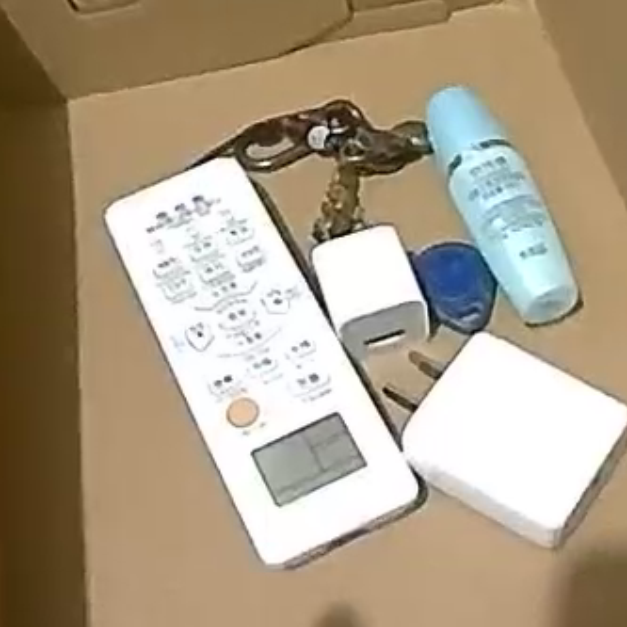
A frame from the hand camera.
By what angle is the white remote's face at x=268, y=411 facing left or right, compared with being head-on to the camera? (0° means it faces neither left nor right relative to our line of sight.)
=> 7° left.
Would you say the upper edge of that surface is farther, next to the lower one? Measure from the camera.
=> Yes.
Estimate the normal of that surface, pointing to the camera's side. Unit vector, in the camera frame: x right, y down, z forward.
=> x=-0.08, y=-0.44, z=-0.90
